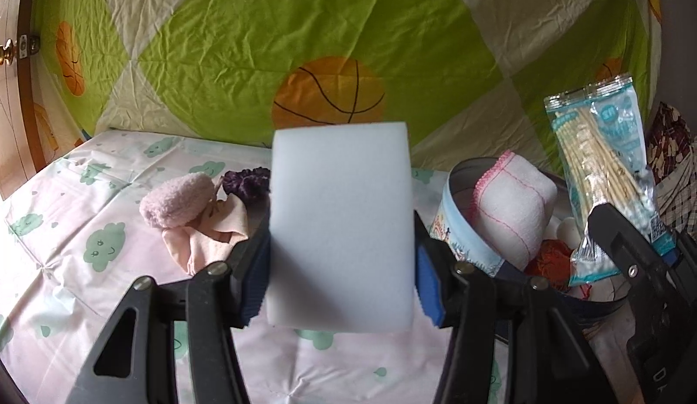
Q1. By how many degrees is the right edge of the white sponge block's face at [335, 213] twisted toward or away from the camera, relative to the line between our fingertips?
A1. toward by 7°

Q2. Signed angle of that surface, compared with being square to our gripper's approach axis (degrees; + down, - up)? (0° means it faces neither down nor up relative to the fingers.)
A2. -34

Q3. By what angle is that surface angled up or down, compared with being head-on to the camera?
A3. up by 5°

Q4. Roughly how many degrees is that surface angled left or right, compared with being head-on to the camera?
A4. left by 8°

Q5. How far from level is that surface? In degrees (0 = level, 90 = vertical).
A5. 49°

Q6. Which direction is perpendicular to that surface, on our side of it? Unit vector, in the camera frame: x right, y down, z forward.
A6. [-0.08, -0.13, -0.99]

